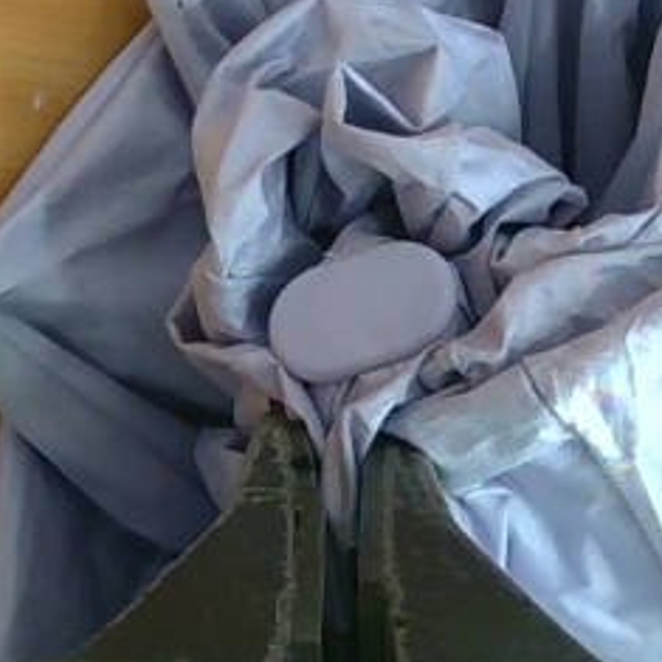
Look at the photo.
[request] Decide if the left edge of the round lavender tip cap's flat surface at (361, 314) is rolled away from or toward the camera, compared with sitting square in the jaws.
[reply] Away.
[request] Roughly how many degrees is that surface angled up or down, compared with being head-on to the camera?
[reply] Up by 32°.
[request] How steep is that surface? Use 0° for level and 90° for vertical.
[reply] 79°.
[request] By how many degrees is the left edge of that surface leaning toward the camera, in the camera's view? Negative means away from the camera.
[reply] -14
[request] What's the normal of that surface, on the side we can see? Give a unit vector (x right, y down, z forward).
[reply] x=-0.23, y=-0.51, z=-0.83
